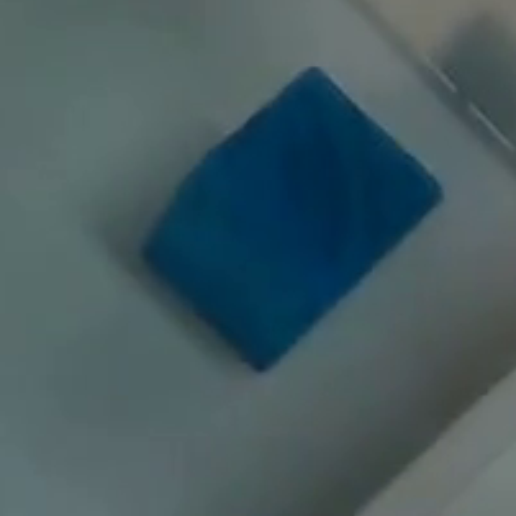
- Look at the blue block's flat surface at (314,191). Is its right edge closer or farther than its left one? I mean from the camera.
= Farther
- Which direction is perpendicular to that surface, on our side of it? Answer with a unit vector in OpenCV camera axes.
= [0.23, -0.24, -0.95]
